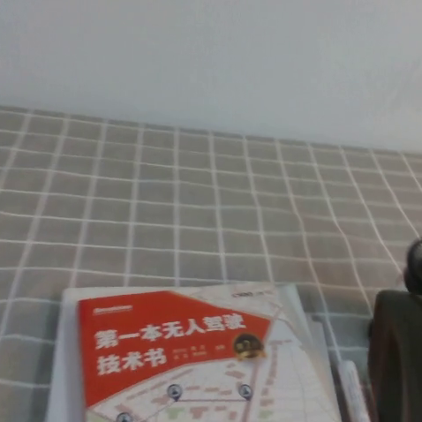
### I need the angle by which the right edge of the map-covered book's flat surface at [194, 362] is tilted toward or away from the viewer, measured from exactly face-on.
8 degrees away from the viewer

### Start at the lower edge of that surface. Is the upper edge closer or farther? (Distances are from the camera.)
farther

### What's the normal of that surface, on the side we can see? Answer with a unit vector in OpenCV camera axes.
x=0.13, y=-0.77, z=-0.63

